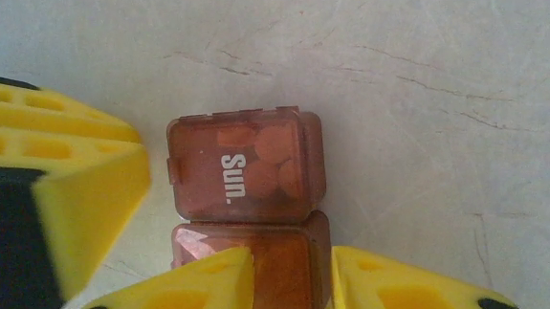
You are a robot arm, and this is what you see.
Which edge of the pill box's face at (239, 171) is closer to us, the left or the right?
the right edge

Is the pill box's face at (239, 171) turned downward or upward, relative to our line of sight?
downward

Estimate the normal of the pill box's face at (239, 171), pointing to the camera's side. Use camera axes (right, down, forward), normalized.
(-0.38, 0.13, -0.92)

